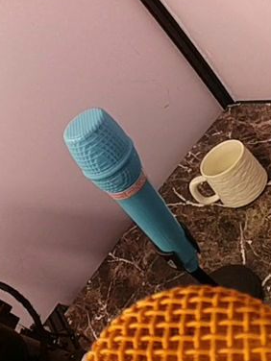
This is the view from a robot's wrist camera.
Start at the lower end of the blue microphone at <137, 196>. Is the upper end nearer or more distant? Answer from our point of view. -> nearer
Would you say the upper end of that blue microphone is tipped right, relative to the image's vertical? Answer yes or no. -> no
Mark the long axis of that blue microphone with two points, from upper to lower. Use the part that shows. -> <76, 116> and <201, 274>
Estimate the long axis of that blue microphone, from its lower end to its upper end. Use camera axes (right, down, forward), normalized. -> x=-0.45, y=-0.59, z=-0.67
